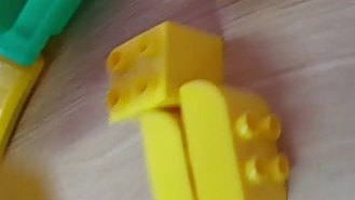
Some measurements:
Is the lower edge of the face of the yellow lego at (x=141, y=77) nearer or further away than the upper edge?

Nearer

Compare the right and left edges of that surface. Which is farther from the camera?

Left

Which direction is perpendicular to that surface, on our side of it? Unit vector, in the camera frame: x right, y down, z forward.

[-0.64, -0.13, -0.75]

